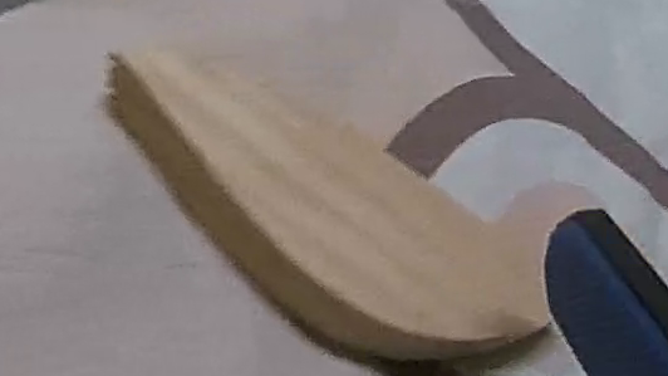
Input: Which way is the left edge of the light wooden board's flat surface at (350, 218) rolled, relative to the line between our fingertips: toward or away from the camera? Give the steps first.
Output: Normal (right, down, forward): [0.39, -0.42, -0.82]
Line between the fingertips: [0.99, -0.02, 0.16]
Result: Toward the camera.
